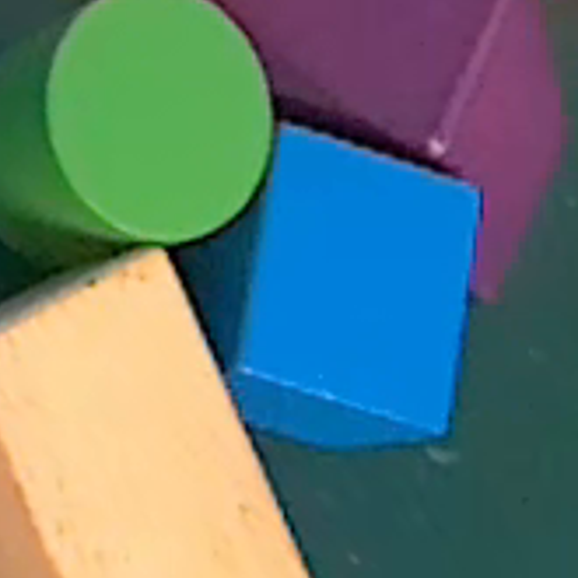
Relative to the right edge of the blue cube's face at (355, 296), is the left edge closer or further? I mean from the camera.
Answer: closer
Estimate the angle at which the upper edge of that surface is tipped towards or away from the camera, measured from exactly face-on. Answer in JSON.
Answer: {"direction": "away", "degrees": 5}
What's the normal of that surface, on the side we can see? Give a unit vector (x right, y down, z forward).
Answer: x=0.45, y=-0.07, z=-0.89
